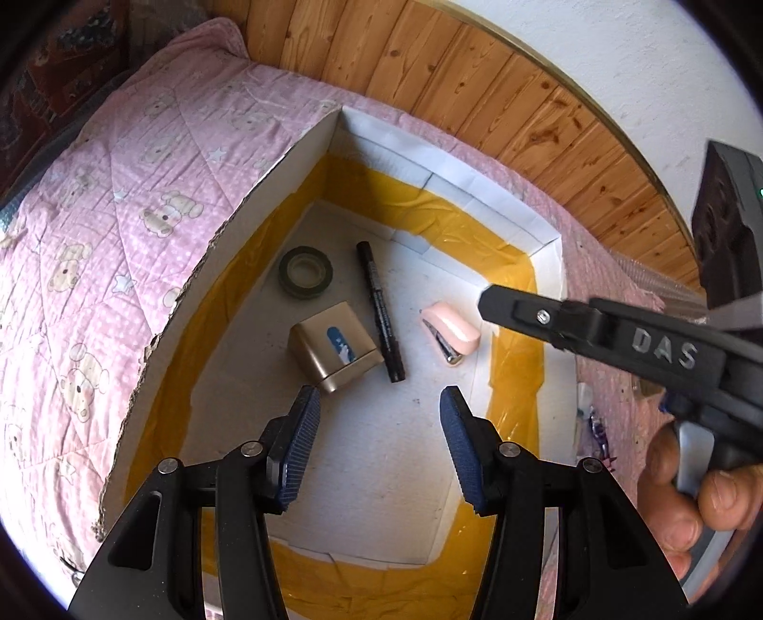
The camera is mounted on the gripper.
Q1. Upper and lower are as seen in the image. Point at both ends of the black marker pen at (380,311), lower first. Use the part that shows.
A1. (398,381) and (363,241)

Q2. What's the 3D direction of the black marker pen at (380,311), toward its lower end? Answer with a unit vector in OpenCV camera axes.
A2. [0.24, 0.93, -0.27]

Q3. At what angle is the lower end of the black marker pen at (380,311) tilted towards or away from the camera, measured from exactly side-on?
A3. Towards the camera by 16 degrees.

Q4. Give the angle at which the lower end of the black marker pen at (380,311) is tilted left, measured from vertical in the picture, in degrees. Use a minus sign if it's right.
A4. -14

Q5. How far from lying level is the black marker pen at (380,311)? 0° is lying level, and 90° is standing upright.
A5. 2 degrees.

